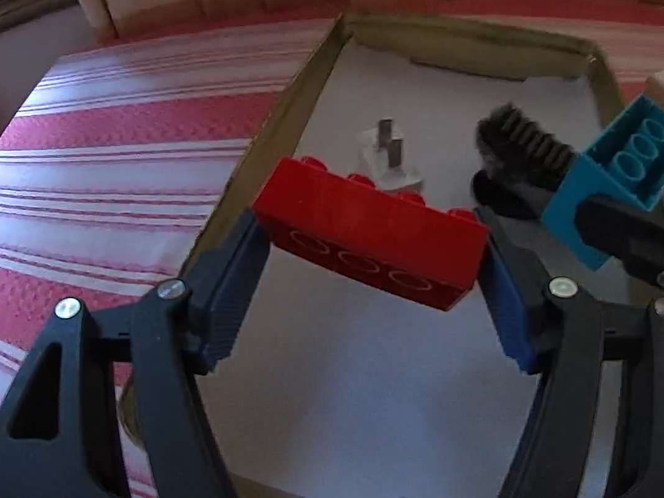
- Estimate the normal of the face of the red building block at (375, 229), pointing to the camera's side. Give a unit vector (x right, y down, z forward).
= [-0.07, -0.29, -0.96]
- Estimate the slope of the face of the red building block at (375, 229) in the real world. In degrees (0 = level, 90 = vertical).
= 13°
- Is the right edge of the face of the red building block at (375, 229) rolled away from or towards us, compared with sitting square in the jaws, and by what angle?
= 0°
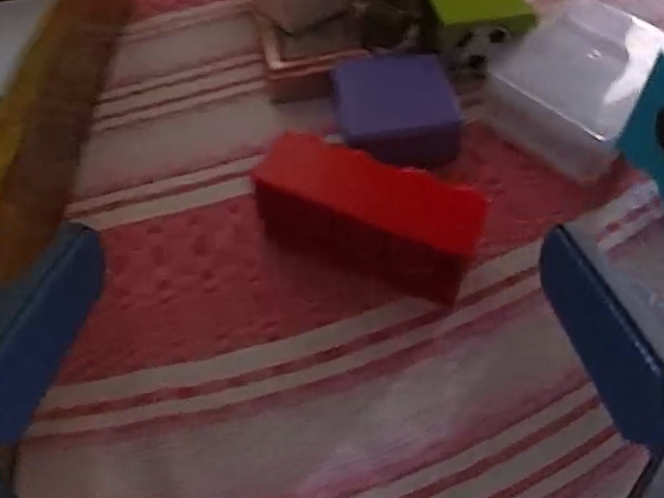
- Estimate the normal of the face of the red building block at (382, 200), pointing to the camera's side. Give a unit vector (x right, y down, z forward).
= [-0.03, -0.48, -0.87]
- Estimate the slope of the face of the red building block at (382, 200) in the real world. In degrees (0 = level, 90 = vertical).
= 1°
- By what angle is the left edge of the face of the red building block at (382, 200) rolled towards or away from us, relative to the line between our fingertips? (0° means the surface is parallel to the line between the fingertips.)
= Away by 4°
